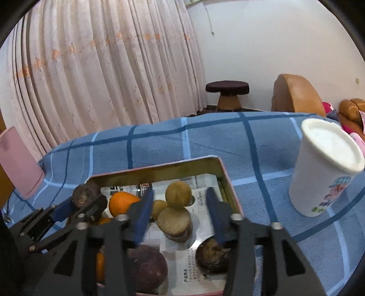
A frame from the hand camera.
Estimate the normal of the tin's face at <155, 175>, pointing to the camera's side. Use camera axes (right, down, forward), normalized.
x=0.08, y=0.61, z=-0.79
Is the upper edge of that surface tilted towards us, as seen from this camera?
Yep.
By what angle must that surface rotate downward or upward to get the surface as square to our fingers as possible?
Turn it up by 26 degrees.
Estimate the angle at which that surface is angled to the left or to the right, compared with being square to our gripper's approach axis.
Right by 4 degrees.
